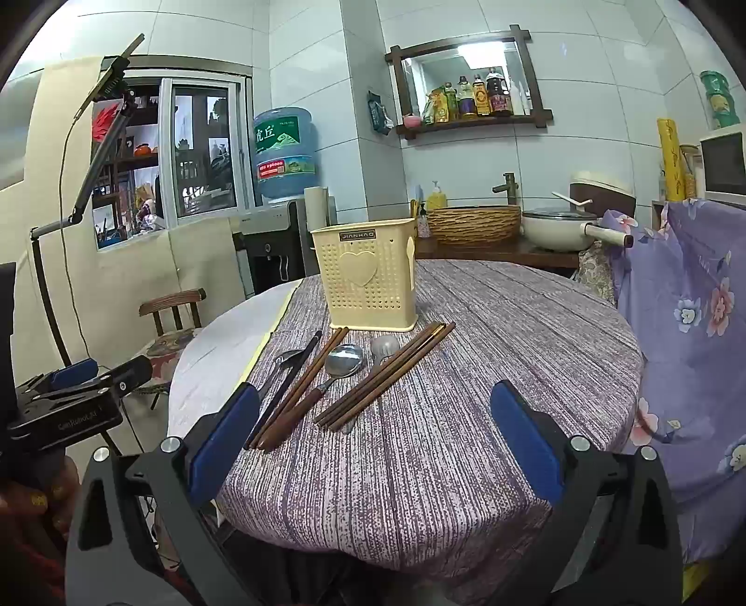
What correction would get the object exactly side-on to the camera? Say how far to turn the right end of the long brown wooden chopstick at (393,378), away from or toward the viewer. turn it toward the viewer by 45 deg
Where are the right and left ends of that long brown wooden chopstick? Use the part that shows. (453,322) and (331,430)
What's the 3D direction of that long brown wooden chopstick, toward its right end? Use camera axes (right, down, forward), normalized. [0.61, -0.32, 0.72]
